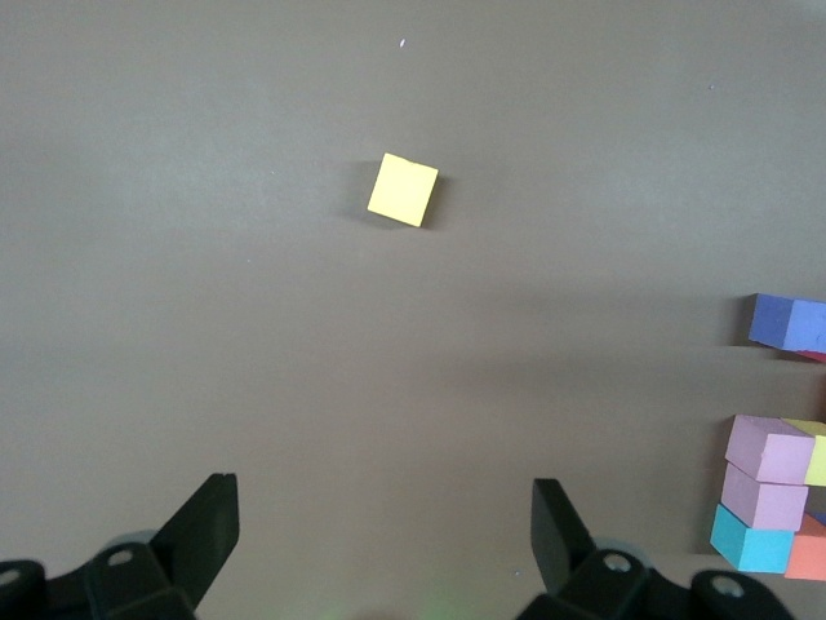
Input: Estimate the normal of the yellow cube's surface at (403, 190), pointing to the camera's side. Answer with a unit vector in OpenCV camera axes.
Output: (0.02, 0.16, -0.99)
